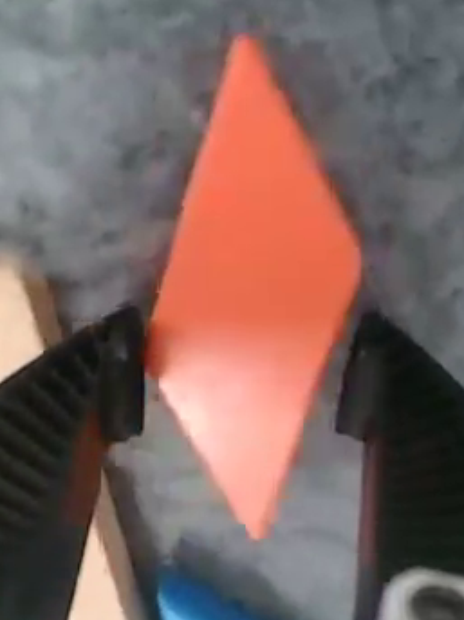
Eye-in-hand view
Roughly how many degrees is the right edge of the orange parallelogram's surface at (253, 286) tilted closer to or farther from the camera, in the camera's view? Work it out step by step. Normal (right, down, forward): x=-0.16, y=0.37, z=-0.91
Result: closer by 8 degrees
